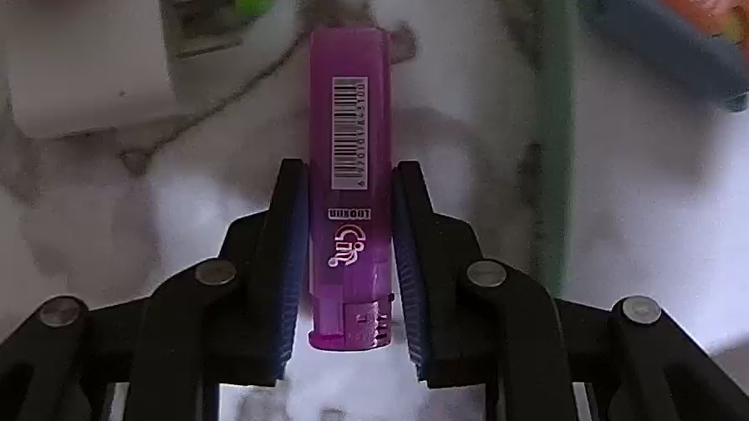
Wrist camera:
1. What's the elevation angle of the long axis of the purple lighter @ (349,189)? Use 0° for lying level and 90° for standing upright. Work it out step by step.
Ends: lower (351,350); upper (348,27)
Axis, upper to lower (right, down, forward): [0.01, 0.99, 0.16]
Up: [0.10, 0.17, -0.98]
Result: 0°
